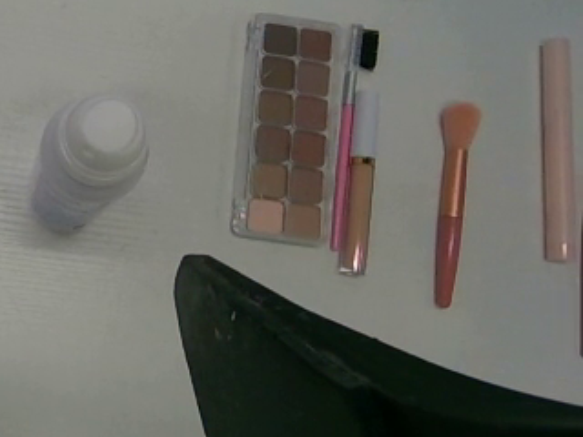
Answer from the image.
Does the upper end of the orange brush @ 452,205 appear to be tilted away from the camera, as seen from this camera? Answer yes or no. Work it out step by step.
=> Ends: upper 462,102; lower 441,307
Axis, lower to upper (right, down, forward): [0.14, -0.97, 0.19]
Result: Yes.
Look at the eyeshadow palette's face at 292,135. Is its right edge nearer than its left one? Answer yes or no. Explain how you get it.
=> Normal (right, down, forward): [0.38, -0.13, -0.91]
Result: No.
